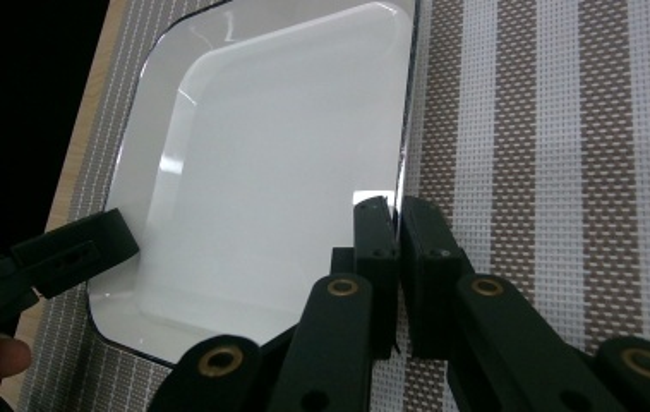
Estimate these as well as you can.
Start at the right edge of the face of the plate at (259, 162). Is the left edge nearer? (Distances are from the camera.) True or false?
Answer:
False.
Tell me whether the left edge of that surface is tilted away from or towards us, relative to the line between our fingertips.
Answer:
Away from us.
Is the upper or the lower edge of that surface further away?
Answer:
The upper edge.
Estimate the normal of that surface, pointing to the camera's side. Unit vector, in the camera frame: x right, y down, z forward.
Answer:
(-0.55, -0.23, -0.80)
